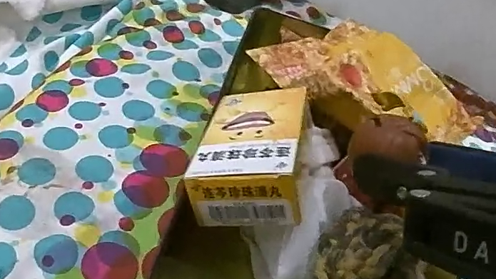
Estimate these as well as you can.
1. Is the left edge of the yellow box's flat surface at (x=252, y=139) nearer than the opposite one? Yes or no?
no
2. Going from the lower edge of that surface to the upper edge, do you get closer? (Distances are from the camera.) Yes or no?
no
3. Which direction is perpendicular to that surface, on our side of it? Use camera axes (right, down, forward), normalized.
[-0.16, -0.83, -0.53]
